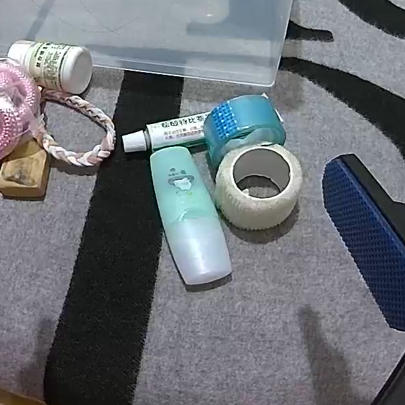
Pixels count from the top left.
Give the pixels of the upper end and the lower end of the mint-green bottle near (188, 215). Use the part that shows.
(166, 147) and (209, 281)
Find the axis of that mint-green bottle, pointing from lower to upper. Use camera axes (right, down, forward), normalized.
(-0.30, -0.85, 0.43)
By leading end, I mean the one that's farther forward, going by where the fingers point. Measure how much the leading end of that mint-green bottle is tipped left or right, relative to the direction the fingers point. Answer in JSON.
{"direction": "left", "degrees": 14}
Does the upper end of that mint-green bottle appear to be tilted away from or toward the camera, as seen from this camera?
Away.
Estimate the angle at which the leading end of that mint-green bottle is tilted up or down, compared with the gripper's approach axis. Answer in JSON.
{"direction": "up", "degrees": 25}
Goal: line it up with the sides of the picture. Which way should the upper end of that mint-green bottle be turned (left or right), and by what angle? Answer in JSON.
{"turn": "right", "degrees": 18}
